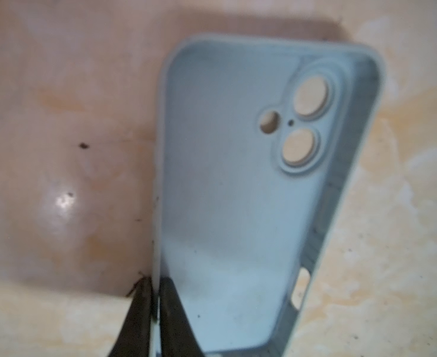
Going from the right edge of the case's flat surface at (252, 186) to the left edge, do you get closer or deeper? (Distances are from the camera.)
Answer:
closer
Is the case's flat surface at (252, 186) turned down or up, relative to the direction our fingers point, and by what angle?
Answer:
up by 8°
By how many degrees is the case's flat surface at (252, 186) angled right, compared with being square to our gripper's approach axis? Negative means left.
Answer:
7
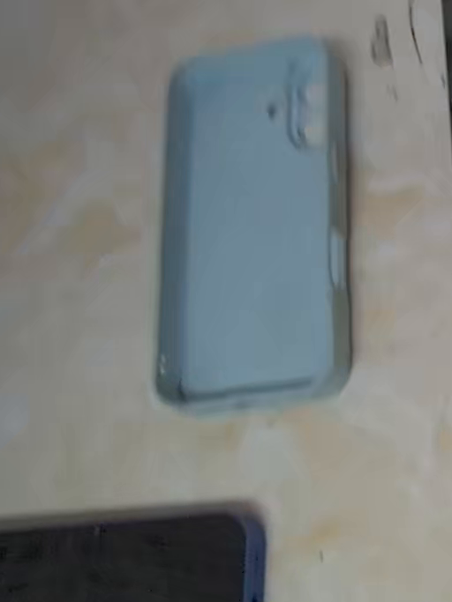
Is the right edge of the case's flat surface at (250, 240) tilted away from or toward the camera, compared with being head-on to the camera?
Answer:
toward the camera
